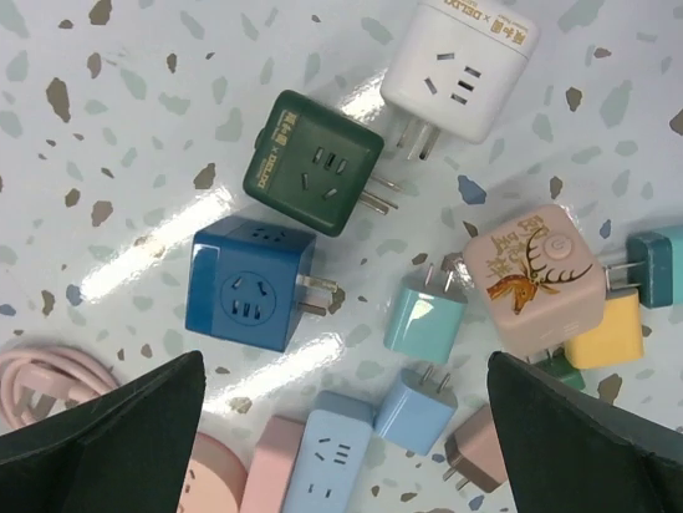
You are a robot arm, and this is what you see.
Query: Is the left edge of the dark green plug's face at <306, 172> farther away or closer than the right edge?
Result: Farther away.
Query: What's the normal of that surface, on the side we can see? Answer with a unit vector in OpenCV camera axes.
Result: [-0.09, 0.25, -0.97]
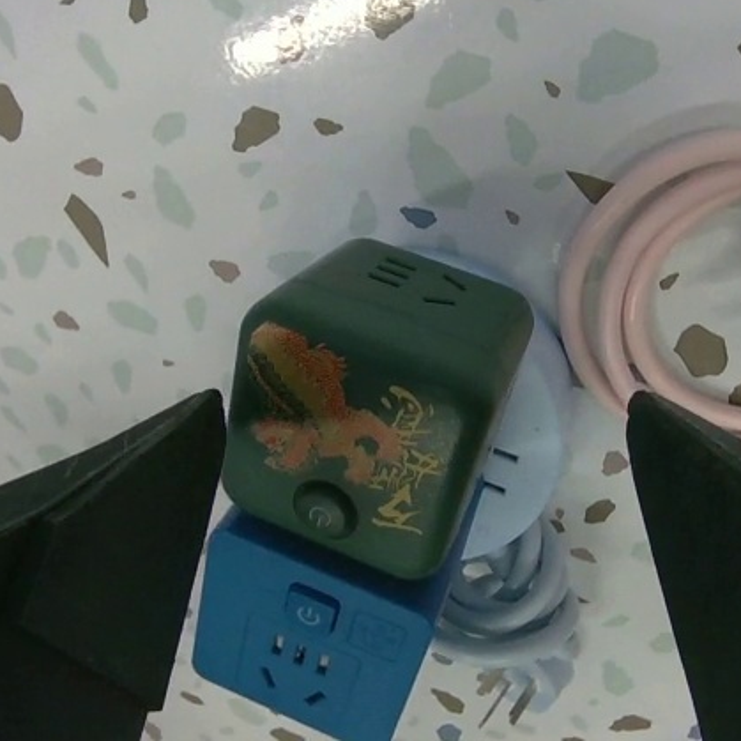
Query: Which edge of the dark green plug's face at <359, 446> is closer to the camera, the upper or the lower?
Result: The upper edge.
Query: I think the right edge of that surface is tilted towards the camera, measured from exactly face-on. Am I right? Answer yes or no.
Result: Yes.
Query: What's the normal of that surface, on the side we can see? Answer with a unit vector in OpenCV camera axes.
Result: [-0.35, 0.42, -0.84]
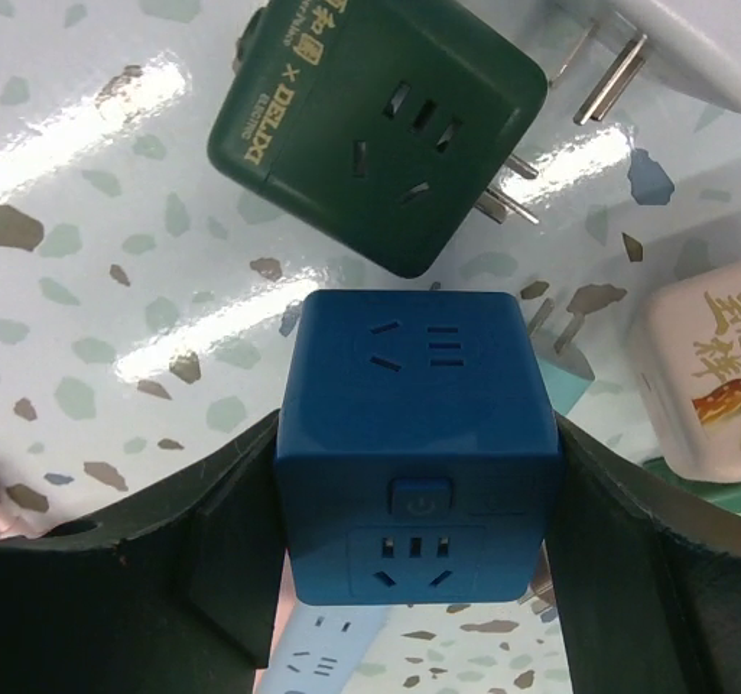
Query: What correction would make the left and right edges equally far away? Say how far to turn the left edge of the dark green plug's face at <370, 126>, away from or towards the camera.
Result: Turn it towards the camera by 2 degrees.
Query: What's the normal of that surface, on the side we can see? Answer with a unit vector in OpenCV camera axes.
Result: [-0.03, 0.53, -0.84]
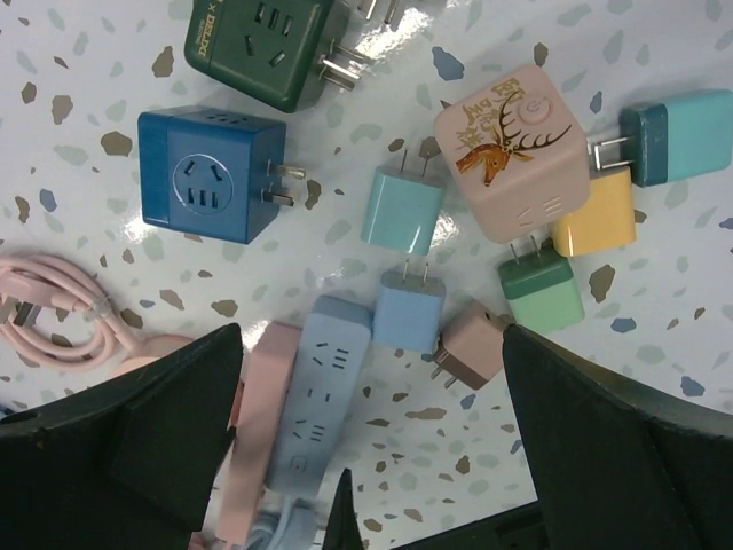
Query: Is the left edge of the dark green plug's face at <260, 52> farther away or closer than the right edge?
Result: Farther away.
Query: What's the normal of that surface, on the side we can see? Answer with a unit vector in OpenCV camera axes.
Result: [-0.10, 0.44, -0.89]
